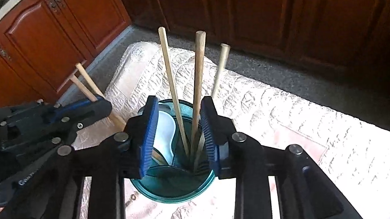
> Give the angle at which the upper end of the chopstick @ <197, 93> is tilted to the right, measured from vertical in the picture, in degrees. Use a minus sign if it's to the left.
4
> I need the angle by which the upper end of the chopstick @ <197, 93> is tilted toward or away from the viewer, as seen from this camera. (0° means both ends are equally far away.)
toward the viewer by 43 deg
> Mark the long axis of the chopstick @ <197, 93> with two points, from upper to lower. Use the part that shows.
<200, 30> and <192, 156>
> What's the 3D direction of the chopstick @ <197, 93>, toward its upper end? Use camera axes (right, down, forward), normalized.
[0.05, -0.73, -0.68]
